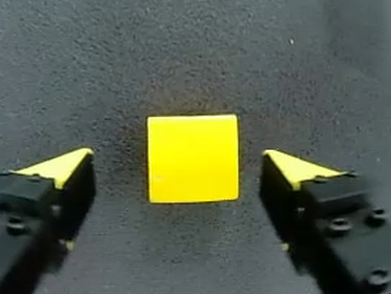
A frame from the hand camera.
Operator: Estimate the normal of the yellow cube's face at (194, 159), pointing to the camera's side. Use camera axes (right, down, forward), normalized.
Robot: x=0.10, y=0.05, z=-0.99
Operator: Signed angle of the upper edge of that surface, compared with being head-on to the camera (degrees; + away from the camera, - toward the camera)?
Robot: -5
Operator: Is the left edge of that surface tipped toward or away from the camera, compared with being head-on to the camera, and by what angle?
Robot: 5 degrees toward
